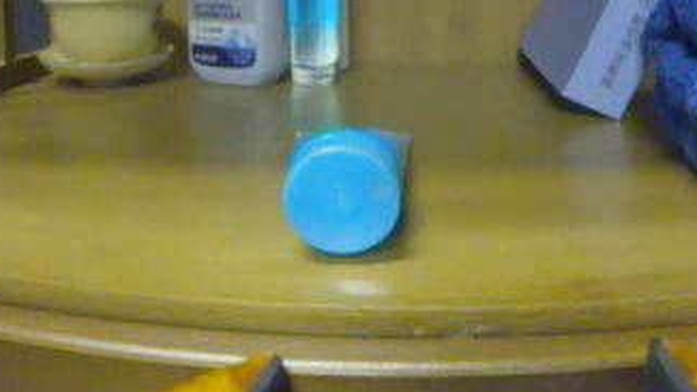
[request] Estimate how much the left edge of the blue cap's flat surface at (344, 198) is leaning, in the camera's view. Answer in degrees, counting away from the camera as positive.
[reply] 4
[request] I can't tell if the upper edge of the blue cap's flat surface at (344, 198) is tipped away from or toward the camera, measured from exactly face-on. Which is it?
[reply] Toward the camera.
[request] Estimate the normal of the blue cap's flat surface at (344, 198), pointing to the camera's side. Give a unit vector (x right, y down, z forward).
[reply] x=-0.06, y=0.32, z=-0.94
